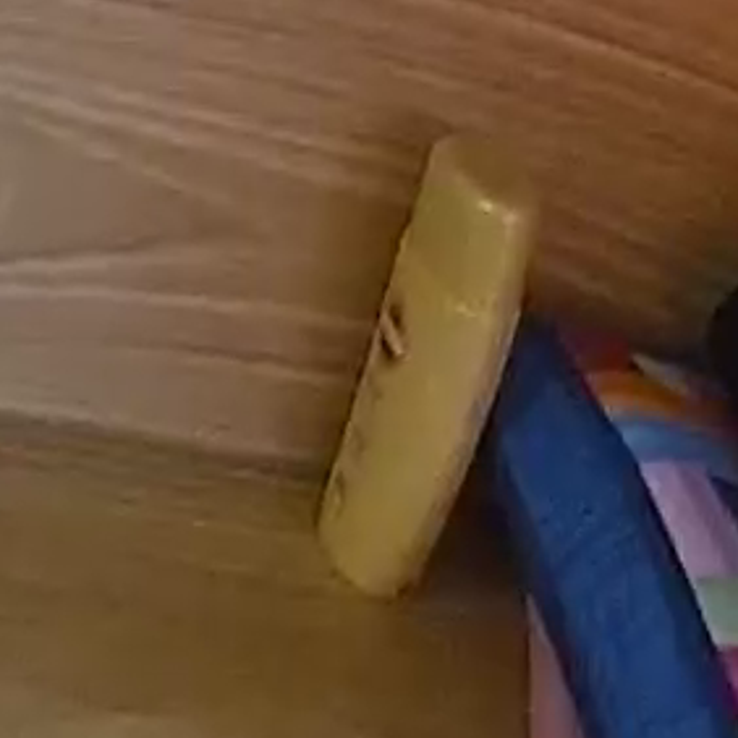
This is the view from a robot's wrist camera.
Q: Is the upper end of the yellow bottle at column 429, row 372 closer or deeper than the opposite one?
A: closer
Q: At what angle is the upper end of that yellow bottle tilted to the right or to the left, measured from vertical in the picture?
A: 18 degrees to the right
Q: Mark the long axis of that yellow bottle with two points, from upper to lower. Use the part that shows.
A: column 493, row 155 and column 352, row 585
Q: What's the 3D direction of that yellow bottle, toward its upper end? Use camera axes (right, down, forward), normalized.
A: [0.31, -0.85, -0.42]
